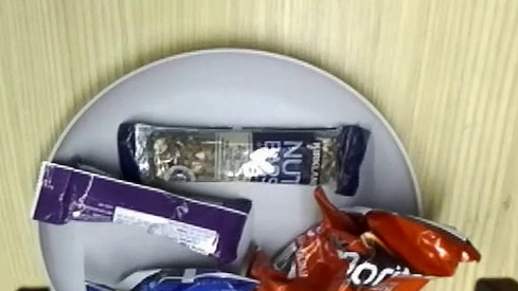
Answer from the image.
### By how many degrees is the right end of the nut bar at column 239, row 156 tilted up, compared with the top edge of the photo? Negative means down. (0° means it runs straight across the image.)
-2

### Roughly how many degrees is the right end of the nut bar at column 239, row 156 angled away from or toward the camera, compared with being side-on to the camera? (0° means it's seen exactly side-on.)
3 deg away from the camera

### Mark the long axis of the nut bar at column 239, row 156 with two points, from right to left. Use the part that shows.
column 367, row 159 and column 118, row 152

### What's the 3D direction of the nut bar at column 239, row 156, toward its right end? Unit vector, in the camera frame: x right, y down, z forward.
[1.00, 0.04, 0.08]

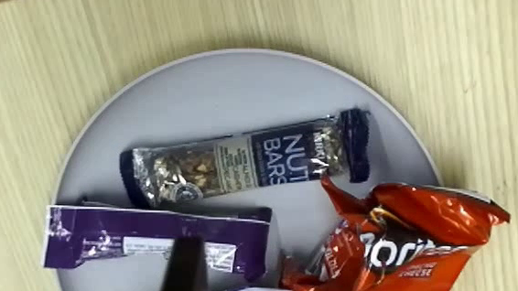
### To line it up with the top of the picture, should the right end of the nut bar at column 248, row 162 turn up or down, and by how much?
turn it 11 deg down

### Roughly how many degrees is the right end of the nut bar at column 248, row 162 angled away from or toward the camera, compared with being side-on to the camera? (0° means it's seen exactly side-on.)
6 deg toward the camera

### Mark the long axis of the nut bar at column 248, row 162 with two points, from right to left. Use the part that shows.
column 371, row 138 and column 123, row 186

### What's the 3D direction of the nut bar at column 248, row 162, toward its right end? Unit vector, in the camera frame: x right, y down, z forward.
[0.98, -0.19, -0.08]

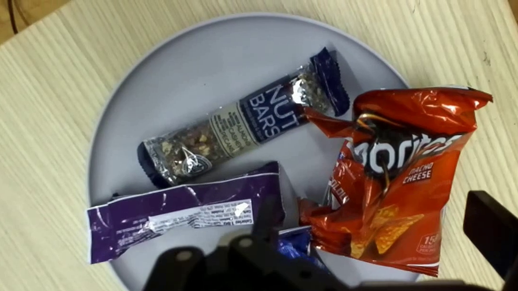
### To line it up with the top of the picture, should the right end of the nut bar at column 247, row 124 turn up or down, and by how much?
turn it 27 deg down

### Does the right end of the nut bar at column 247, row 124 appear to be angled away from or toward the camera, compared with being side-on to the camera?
toward the camera

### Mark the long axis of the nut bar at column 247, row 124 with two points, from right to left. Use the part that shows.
column 342, row 75 and column 147, row 176

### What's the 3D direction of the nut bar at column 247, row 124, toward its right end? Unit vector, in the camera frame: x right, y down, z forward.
[0.87, -0.45, -0.17]

